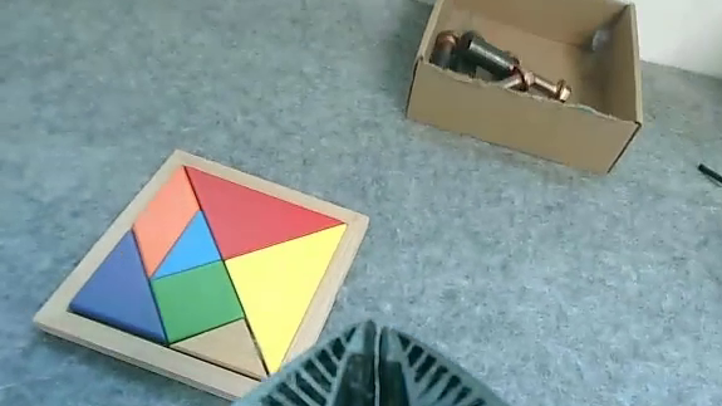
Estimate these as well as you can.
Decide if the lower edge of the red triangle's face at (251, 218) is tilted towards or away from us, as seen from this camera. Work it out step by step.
Normal (right, down, forward): (0.12, -0.64, -0.76)
Result: Towards
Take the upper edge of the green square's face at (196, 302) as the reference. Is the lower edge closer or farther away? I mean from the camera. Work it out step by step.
Normal (right, down, forward): (0.11, -0.62, -0.77)
Result: Closer
